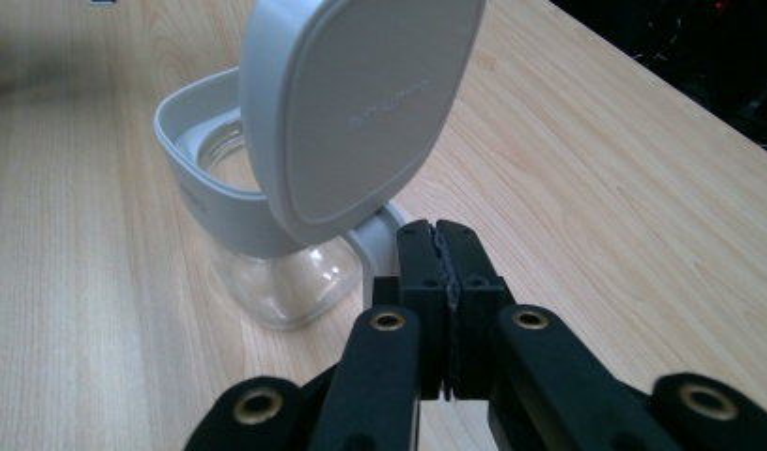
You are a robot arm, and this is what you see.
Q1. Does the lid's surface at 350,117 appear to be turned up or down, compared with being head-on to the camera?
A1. down

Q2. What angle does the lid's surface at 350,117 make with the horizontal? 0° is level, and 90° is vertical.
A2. 89 degrees

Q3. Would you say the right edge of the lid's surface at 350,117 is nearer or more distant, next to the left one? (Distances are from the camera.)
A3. more distant

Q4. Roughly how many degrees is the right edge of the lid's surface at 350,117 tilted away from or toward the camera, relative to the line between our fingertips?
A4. away by 47 degrees

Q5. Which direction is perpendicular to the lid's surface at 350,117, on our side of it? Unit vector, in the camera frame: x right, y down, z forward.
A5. (0.71, 0.58, -0.39)

